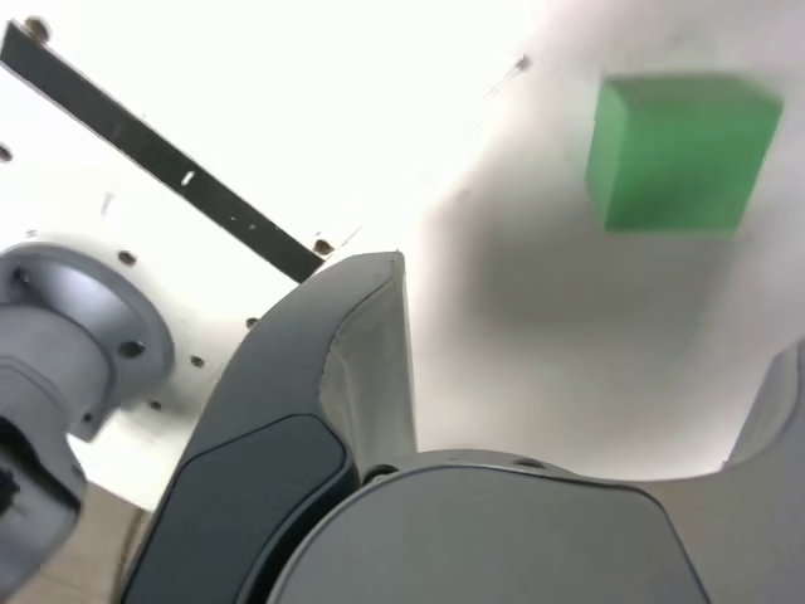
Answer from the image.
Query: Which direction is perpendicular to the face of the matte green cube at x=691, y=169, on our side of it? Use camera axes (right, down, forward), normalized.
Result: [-0.16, 0.56, -0.81]
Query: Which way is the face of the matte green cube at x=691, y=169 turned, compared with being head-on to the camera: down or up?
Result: Down.
